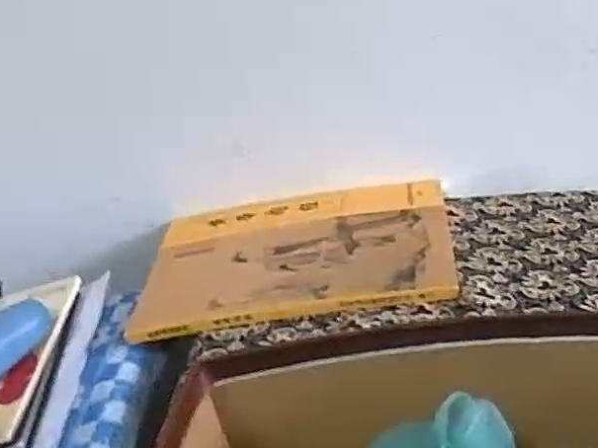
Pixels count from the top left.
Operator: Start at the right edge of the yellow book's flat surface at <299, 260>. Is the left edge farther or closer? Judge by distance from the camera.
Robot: Farther.
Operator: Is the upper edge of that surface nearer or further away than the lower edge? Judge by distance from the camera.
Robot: Further away.
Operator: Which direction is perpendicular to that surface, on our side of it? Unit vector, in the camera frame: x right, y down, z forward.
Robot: (-0.22, -0.85, -0.48)
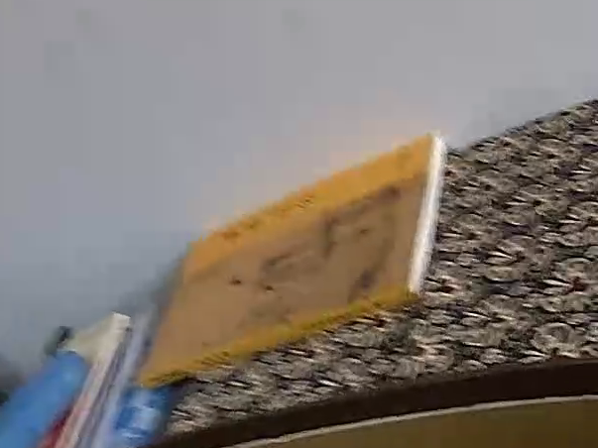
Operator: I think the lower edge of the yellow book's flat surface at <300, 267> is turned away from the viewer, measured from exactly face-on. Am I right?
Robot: No.
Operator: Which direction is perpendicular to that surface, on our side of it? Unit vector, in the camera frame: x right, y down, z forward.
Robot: (-0.58, -0.69, -0.43)
